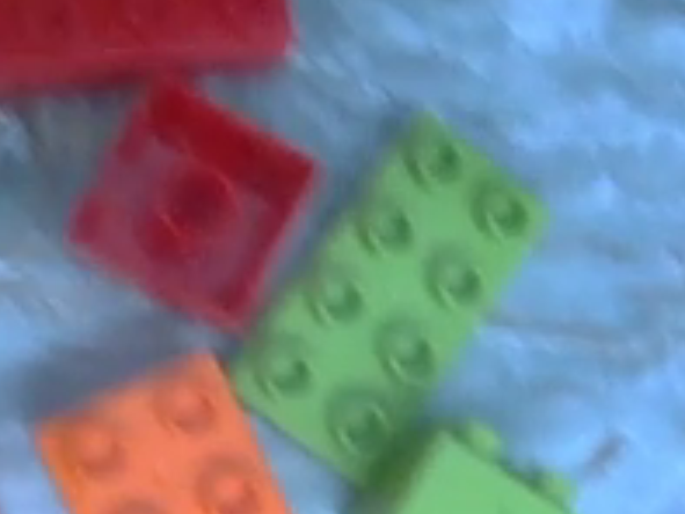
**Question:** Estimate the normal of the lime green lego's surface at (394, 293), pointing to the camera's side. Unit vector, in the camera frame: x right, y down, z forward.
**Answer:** (0.25, -0.13, -0.96)

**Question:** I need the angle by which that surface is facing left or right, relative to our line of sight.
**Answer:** right by 17 degrees

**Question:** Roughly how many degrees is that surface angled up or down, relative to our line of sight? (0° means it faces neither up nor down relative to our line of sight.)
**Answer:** up by 6 degrees

